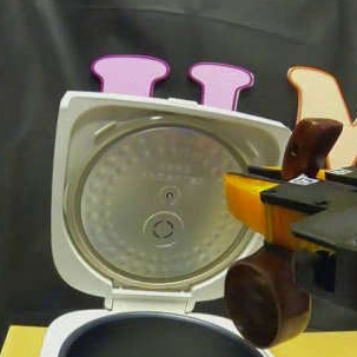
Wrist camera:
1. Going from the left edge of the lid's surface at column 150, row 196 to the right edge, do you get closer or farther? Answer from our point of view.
farther
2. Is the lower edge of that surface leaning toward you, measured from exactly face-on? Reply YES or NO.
NO
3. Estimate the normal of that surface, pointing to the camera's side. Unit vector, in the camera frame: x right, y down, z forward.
x=0.20, y=0.27, z=-0.94
